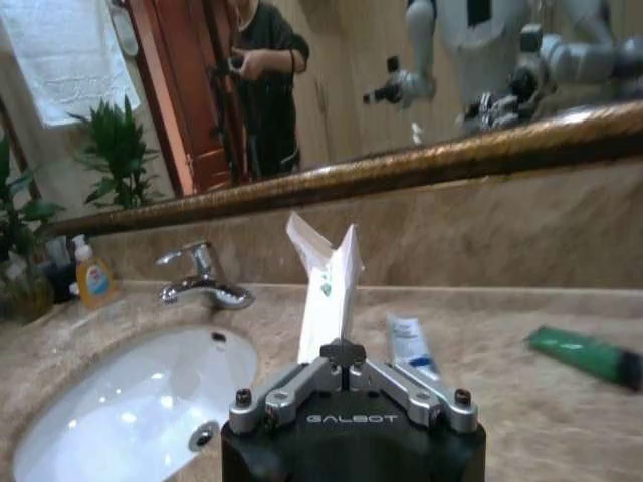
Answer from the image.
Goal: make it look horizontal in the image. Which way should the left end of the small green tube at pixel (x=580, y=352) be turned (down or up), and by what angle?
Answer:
Turn it down by 21°.
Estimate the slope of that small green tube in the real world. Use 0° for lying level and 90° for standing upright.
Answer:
32°.
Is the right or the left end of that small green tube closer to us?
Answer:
Right.
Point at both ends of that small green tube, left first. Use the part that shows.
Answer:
(x=529, y=332) and (x=642, y=376)
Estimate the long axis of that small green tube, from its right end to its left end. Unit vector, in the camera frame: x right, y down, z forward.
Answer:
[-0.43, -0.09, 0.90]
